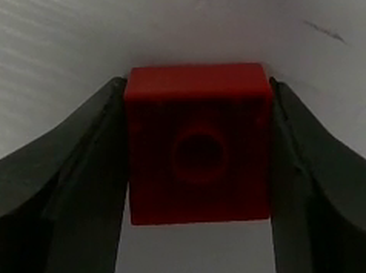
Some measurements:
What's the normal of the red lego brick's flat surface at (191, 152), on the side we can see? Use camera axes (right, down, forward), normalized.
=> (-0.02, 0.43, -0.90)
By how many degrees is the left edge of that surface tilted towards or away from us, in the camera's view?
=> Away by 1°
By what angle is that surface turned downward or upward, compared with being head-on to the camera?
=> Down by 27°
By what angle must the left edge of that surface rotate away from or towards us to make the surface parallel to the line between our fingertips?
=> Turn it away from us by 3°
